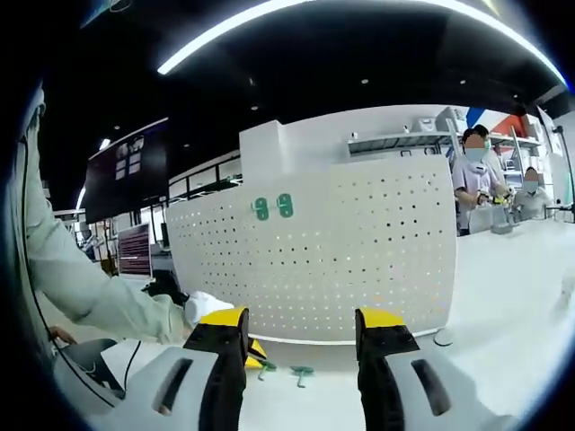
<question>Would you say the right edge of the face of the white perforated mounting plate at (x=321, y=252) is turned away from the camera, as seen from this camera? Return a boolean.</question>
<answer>false</answer>
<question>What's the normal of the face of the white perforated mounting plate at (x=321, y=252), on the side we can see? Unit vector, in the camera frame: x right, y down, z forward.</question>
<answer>x=-0.34, y=0.07, z=-0.94</answer>
